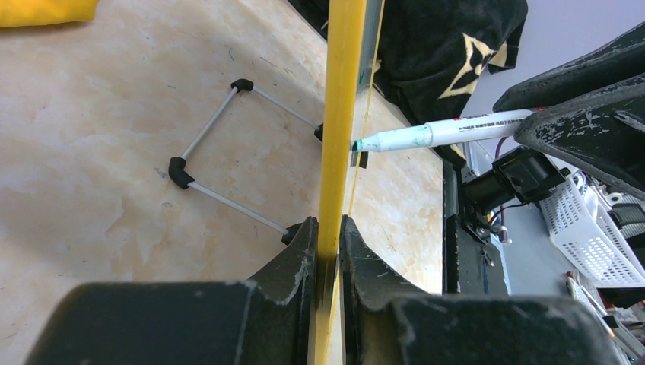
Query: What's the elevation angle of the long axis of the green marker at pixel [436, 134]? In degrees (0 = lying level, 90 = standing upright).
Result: 42 degrees
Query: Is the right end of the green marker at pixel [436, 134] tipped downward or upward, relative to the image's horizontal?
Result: up
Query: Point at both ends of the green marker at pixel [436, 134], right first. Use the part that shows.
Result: [537, 120] and [350, 146]
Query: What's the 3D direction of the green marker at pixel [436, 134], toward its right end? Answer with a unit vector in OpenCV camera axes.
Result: [0.99, -0.15, 0.03]
